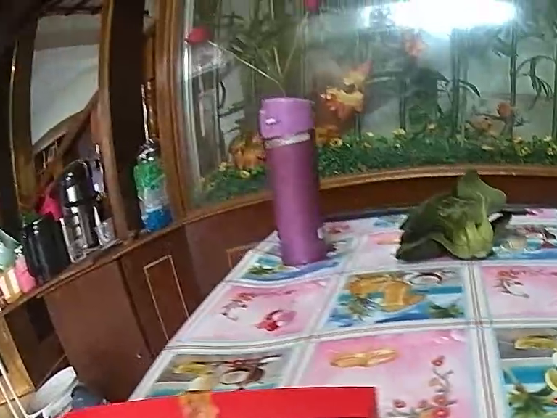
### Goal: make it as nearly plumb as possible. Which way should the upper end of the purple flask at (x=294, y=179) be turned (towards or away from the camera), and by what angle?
turn it 1 degree away from the camera

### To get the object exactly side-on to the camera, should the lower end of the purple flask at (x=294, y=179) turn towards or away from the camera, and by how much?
turn it 7 degrees towards the camera

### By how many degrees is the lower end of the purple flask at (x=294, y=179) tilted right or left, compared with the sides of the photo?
4 degrees right

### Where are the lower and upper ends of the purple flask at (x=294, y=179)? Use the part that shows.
(x=303, y=266) and (x=290, y=93)

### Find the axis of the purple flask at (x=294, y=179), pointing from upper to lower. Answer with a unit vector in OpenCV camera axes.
x=0.18, y=0.97, z=0.18

